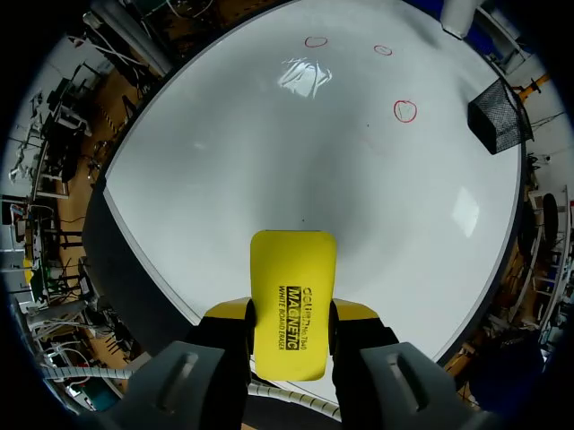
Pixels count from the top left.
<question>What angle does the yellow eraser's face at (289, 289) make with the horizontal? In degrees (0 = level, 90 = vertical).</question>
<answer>9 degrees</answer>
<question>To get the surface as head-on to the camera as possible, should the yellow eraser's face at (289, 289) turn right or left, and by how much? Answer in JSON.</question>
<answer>{"turn": "none", "degrees": 0}</answer>
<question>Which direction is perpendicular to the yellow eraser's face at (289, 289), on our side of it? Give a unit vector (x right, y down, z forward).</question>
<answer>x=-0.02, y=-0.19, z=-0.98</answer>
